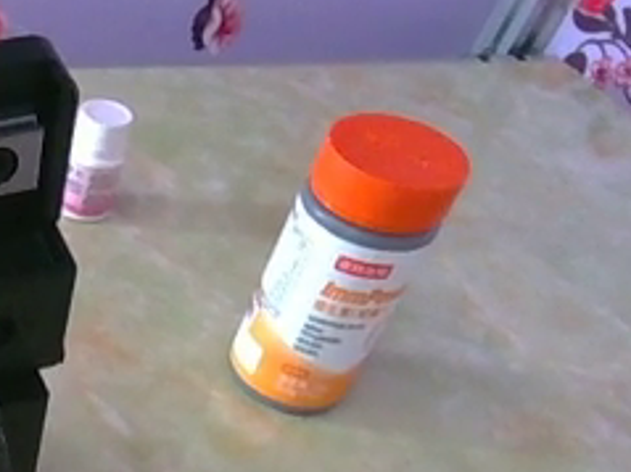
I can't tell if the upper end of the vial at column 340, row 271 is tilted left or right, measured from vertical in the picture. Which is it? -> right
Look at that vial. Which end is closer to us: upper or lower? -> upper
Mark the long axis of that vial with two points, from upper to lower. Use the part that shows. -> column 414, row 121 and column 274, row 405
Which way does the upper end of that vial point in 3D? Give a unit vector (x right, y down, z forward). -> x=0.33, y=-0.82, z=-0.46
